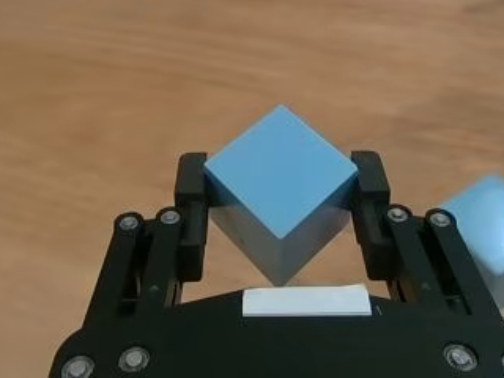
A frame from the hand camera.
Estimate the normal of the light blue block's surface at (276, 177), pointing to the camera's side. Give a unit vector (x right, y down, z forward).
x=0.01, y=-0.48, z=-0.88
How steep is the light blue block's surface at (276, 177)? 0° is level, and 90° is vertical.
10 degrees
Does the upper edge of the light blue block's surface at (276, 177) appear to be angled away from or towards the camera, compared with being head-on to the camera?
Away
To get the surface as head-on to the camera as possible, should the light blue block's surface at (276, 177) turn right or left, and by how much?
Turn it left by 3 degrees
